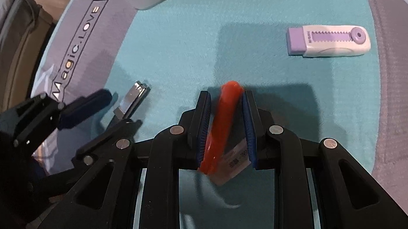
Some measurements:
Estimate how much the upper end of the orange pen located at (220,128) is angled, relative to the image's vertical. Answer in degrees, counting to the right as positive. 17
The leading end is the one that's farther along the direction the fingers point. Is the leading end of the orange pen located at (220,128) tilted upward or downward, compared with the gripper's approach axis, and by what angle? up by 51°
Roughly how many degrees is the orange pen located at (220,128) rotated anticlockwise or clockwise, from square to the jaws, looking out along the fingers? clockwise by 21°
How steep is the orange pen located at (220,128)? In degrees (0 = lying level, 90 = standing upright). 2°
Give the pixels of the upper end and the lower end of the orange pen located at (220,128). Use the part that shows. (234,81) and (206,174)
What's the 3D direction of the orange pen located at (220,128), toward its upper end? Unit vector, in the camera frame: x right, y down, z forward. [0.31, -0.95, 0.03]
